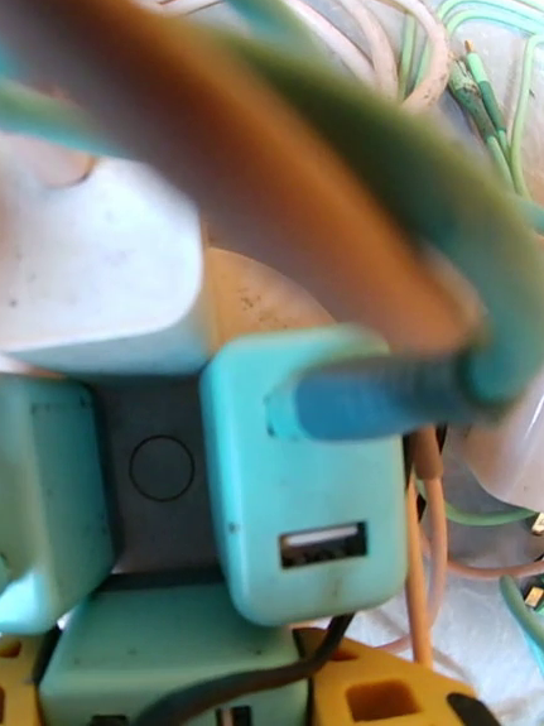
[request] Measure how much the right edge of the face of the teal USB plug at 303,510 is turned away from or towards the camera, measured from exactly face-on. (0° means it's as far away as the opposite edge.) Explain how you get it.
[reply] Normal (right, down, forward): (0.09, -0.02, -1.00)
Result: Away by 9°.
